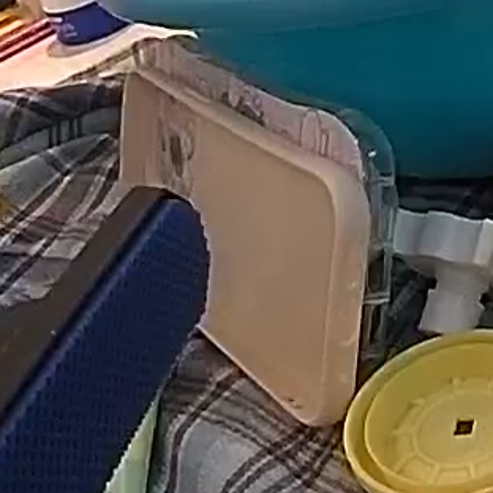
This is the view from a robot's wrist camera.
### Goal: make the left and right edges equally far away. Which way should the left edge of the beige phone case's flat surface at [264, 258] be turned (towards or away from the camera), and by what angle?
turn it 59° towards the camera

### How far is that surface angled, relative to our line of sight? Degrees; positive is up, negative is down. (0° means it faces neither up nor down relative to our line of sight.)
-7

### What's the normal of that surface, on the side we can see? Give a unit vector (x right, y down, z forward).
x=-0.86, y=0.05, z=-0.51

